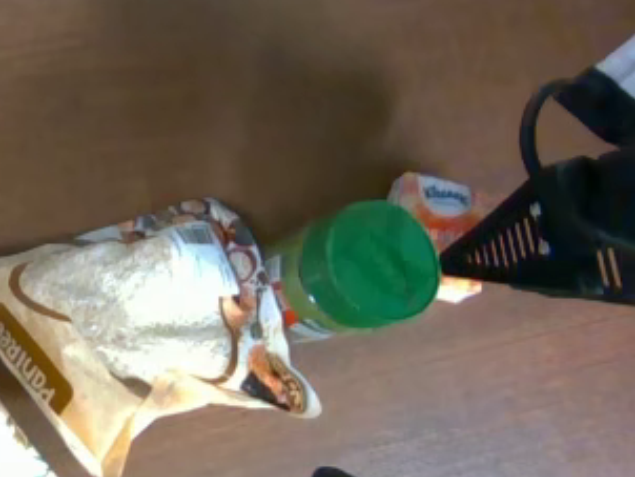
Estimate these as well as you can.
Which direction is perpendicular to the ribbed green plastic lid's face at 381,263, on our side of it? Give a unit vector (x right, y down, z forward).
[0.58, -0.22, -0.78]
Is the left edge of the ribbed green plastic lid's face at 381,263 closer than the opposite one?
Yes.
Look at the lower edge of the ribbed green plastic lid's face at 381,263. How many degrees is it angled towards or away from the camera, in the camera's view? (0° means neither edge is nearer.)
15° towards.
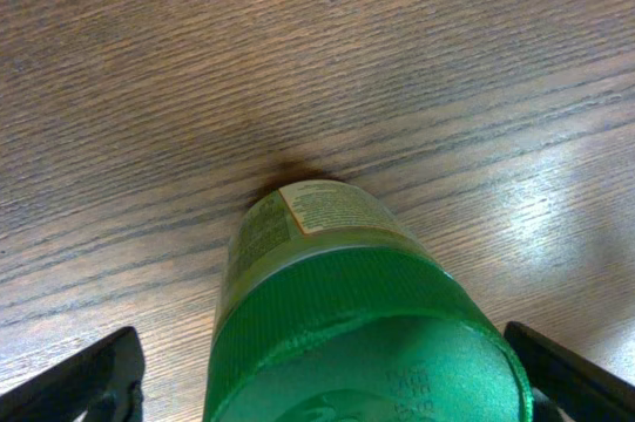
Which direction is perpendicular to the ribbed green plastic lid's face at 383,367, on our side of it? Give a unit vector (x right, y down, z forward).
[0.13, 0.33, -0.93]
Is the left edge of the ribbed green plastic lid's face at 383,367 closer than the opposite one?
Yes.
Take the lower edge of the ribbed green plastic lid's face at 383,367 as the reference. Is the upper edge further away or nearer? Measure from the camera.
Nearer.
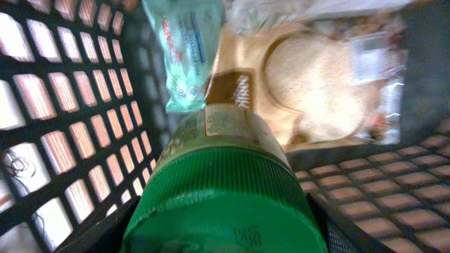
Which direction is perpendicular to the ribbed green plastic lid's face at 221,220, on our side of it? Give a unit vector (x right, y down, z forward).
[0.02, 0.35, -0.94]
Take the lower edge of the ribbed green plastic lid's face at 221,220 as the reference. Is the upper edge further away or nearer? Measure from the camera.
Nearer.
